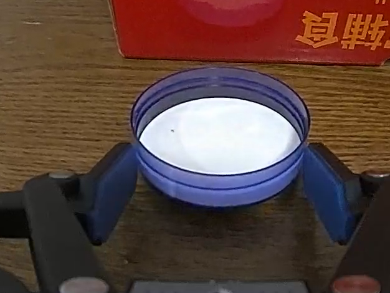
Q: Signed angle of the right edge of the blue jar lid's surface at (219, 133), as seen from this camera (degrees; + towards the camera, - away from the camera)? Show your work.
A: Normal (right, down, forward): (-0.08, -0.68, -0.73)
Result: 3
